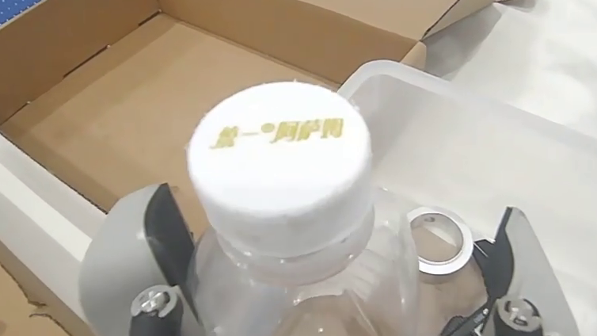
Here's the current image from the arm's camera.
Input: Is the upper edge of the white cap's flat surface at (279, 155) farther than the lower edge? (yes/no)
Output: yes
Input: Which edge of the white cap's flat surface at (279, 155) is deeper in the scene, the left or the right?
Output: left
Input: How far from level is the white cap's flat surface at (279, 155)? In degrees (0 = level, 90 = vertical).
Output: 3°
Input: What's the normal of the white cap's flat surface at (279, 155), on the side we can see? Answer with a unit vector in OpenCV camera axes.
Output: [-0.14, -0.58, -0.80]
